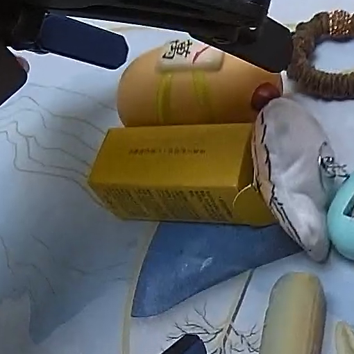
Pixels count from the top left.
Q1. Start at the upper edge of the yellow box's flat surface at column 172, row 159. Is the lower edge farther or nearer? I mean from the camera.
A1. nearer

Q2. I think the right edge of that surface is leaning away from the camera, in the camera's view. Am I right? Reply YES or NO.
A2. NO

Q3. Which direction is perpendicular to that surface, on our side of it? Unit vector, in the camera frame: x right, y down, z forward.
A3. (-0.40, -0.47, -0.78)

